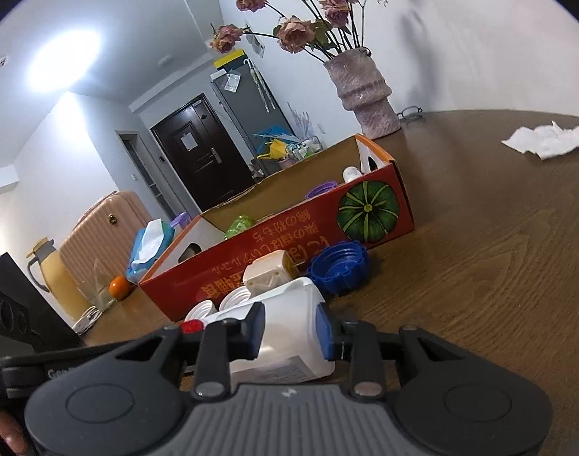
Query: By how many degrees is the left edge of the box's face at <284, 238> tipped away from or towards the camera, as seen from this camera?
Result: 6° away from the camera
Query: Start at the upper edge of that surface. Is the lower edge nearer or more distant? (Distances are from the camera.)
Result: More distant
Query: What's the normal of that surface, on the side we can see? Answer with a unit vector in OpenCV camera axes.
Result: (-0.08, 0.45, -0.89)
